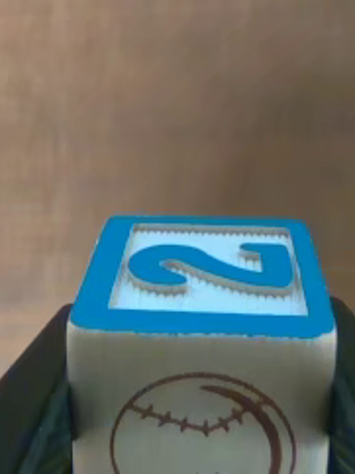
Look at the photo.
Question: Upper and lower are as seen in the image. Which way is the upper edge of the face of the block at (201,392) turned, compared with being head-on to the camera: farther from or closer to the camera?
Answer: closer to the camera

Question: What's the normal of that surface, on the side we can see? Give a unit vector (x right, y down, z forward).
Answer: (-0.01, 0.44, -0.90)

